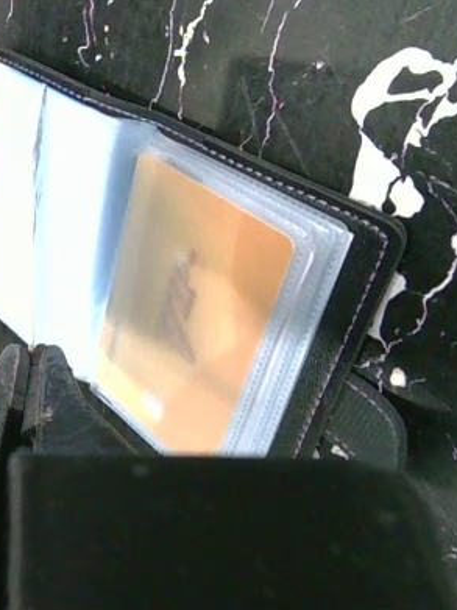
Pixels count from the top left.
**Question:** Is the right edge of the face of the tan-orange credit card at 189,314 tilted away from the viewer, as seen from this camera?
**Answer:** nope

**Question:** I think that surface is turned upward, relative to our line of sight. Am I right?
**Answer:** nope

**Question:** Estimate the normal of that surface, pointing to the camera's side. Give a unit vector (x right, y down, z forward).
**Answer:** (-0.61, 0.26, -0.75)

